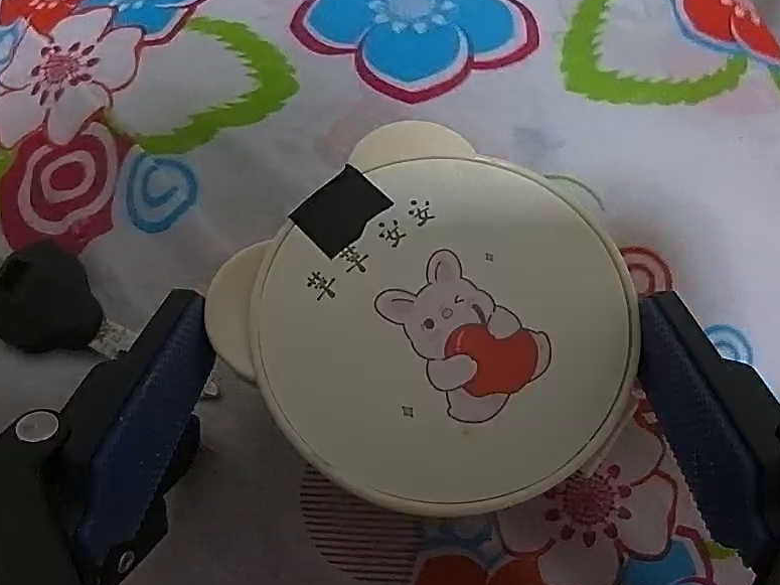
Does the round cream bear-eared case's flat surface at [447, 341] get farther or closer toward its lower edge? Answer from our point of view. Closer.
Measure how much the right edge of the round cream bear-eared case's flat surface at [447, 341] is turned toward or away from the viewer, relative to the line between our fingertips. 0 deg.
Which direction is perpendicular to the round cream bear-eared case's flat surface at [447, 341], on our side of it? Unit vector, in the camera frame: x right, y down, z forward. x=-0.03, y=-0.39, z=-0.92
